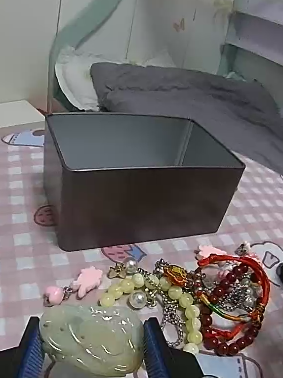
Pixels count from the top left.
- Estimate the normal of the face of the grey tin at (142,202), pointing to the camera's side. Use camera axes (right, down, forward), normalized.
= x=0.37, y=0.57, z=-0.73
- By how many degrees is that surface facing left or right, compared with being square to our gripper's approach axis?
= right by 18 degrees
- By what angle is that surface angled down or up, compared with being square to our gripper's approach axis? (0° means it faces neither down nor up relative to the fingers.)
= down by 32 degrees
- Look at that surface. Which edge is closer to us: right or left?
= left
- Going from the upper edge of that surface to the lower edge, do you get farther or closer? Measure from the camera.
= farther
